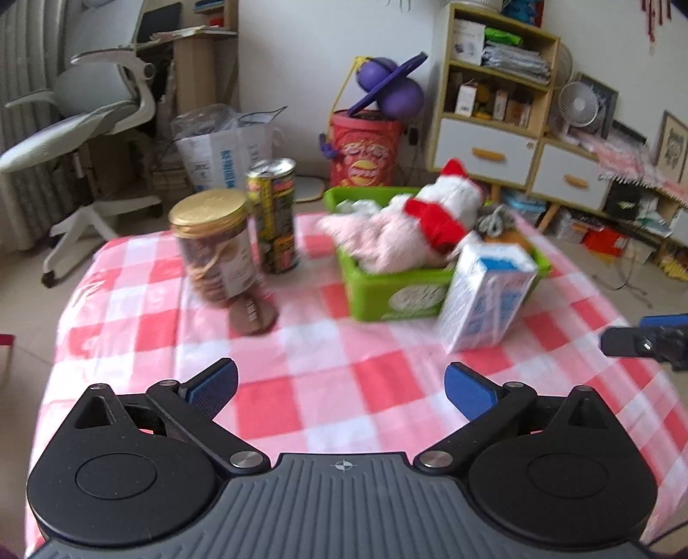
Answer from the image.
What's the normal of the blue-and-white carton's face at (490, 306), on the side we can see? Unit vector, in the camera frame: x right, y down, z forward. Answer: (0.15, 0.62, -0.77)
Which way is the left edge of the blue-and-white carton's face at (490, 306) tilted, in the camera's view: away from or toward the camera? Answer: Toward
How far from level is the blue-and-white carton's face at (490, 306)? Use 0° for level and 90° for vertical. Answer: 88°
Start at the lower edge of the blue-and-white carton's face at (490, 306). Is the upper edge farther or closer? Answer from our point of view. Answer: Closer
